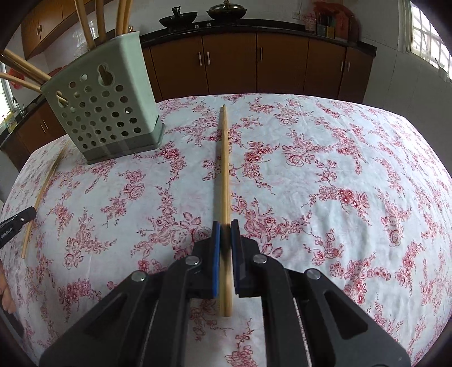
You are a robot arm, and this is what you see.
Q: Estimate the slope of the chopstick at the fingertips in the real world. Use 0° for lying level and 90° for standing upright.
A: 0 degrees
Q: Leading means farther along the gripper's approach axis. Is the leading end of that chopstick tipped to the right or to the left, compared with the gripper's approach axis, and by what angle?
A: 1 degree left
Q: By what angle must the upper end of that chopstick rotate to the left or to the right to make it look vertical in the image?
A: turn it 1 degree right
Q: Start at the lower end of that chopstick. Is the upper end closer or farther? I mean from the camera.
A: farther
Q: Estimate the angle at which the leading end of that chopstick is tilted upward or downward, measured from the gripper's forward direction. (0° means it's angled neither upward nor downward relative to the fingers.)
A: 36 degrees up
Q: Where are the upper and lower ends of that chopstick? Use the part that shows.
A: (224, 104) and (226, 316)
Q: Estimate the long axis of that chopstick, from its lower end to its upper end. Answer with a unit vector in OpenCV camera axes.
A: (-0.01, -0.78, 0.63)
